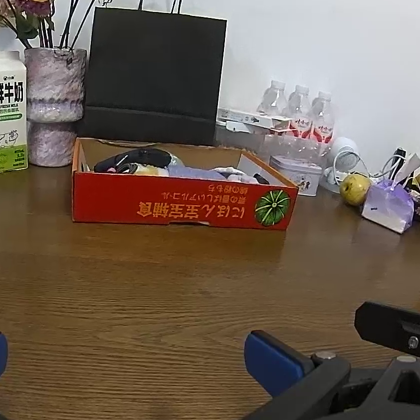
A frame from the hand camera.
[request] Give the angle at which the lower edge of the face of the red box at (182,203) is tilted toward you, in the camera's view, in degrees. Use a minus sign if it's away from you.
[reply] -25
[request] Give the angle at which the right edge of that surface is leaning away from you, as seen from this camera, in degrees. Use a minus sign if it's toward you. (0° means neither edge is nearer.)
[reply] 14
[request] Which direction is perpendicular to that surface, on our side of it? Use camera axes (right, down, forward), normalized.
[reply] [0.28, 0.43, -0.86]
